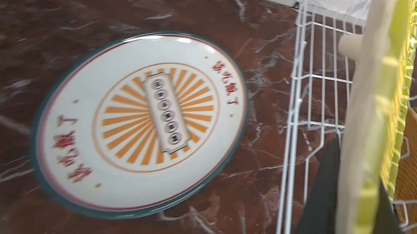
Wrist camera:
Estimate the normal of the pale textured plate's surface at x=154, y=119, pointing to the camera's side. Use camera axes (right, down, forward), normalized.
(0.09, -0.25, -0.96)
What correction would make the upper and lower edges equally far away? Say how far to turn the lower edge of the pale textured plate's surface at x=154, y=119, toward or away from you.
Turn it 15 deg away from me.
